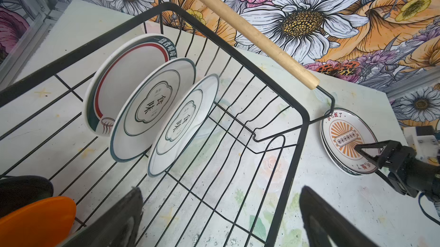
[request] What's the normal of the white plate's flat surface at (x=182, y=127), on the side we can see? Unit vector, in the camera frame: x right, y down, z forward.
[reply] x=0.84, y=0.50, z=-0.20
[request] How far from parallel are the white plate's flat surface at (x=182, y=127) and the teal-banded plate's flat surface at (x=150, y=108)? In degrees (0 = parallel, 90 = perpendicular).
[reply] 8 deg
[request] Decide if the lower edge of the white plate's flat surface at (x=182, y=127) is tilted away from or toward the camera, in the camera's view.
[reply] away
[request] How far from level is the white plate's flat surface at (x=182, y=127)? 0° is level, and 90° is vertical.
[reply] 75 deg
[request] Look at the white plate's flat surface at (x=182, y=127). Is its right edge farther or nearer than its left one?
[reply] farther
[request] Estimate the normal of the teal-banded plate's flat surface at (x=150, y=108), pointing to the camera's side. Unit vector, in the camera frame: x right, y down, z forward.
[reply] x=0.83, y=0.55, z=-0.07
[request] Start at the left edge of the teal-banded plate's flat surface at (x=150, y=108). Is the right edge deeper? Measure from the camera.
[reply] yep
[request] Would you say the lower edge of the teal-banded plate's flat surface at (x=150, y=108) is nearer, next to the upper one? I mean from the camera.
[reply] nope
